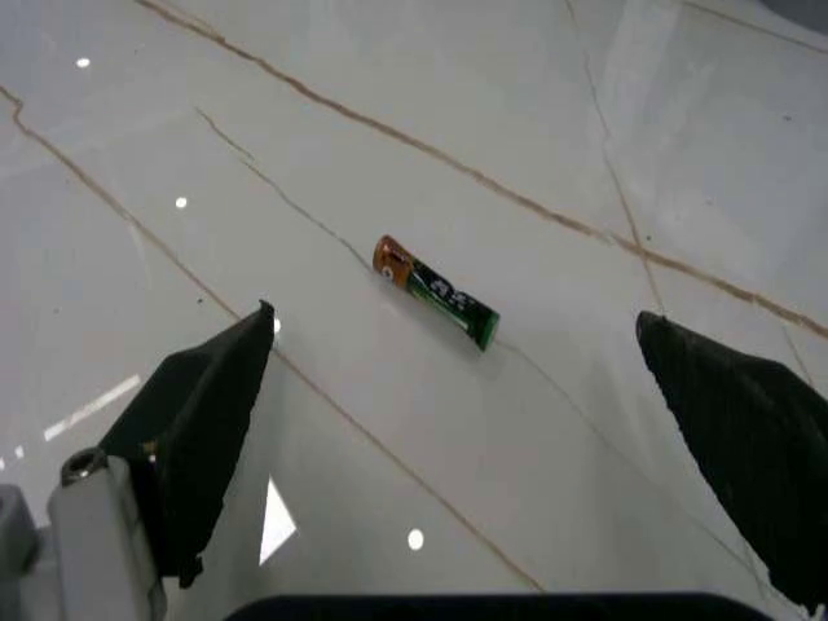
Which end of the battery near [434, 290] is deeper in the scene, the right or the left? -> the left end
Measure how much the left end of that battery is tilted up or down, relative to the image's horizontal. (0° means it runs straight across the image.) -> 34 deg up
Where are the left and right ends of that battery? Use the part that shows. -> [374, 249] and [495, 331]
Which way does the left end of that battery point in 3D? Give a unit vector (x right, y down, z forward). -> (-0.82, -0.43, 0.37)
